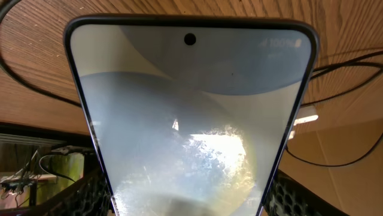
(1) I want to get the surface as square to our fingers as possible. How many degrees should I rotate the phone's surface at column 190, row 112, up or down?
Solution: Turn it up by 3 degrees
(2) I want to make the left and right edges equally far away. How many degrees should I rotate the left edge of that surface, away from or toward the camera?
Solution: Turn it toward the camera by 3 degrees
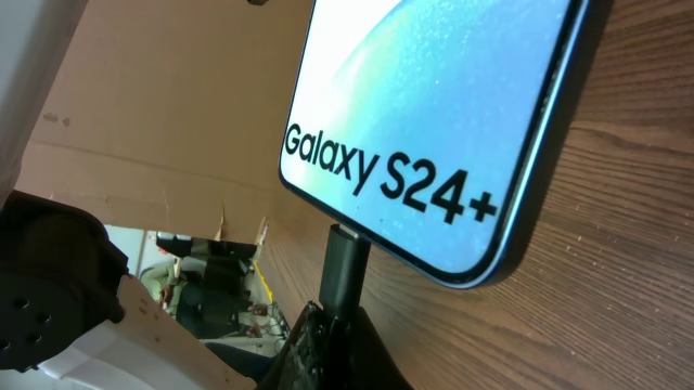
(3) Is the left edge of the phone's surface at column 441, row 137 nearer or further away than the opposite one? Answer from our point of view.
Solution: Further away
